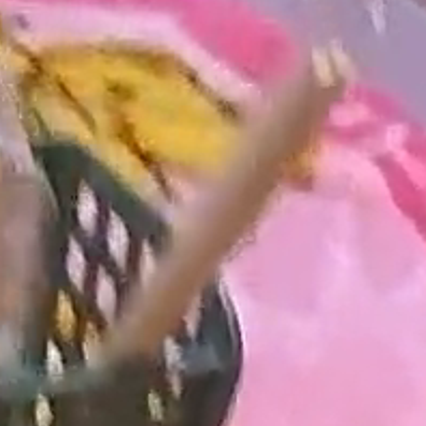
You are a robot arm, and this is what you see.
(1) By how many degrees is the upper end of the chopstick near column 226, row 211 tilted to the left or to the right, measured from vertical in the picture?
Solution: 35° right
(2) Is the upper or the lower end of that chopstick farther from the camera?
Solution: Lower
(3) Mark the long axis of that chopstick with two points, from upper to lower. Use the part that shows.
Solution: column 340, row 48 and column 109, row 372
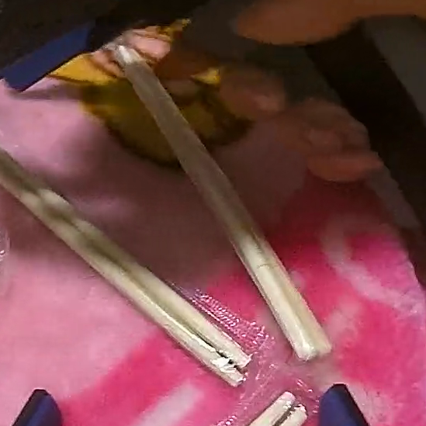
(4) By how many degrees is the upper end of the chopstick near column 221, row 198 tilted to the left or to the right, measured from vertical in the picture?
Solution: 32° left
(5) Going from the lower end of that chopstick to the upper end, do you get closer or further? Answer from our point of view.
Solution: Further
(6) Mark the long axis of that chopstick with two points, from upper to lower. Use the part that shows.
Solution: column 117, row 42 and column 318, row 359
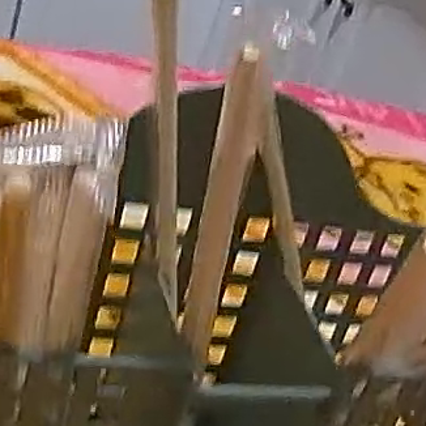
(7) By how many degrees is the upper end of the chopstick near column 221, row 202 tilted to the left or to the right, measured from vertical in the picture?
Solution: 11° right
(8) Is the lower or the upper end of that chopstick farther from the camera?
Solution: Lower
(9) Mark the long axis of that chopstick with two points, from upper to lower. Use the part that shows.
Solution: column 253, row 44 and column 189, row 360
